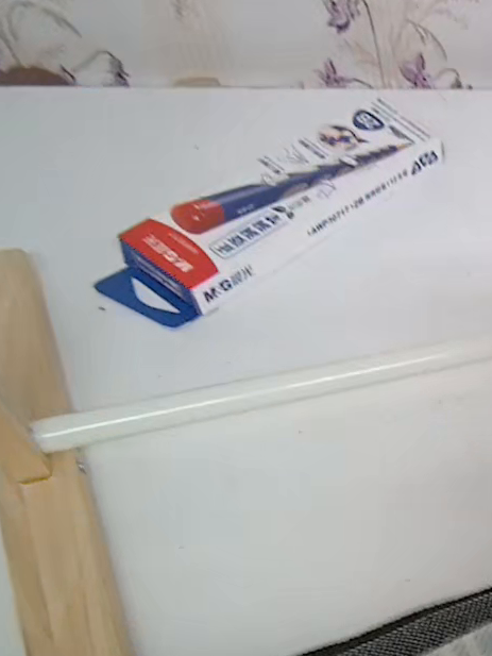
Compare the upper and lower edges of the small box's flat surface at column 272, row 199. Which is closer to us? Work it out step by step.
Normal (right, down, forward): (-0.17, -0.69, -0.70)
Result: lower
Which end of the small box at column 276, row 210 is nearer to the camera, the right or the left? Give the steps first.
Ends: right column 426, row 116; left column 116, row 311
Axis, left to right (right, down, forward): (0.73, -0.58, 0.37)
Result: left
